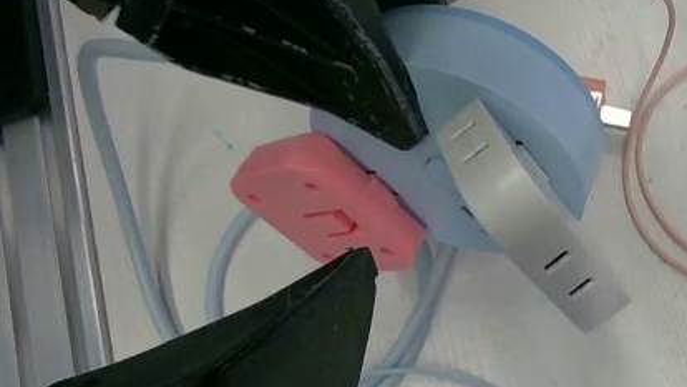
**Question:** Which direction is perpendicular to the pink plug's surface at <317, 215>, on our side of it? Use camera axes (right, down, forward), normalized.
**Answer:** [-0.35, 0.76, -0.54]

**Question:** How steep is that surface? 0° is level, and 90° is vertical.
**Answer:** 62°.

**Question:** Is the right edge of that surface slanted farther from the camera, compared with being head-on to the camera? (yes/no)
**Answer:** No.

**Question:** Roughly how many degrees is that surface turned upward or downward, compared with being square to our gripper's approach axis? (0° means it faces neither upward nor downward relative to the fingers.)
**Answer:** 0°.

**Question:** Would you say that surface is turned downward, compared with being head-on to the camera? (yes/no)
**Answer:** Yes.

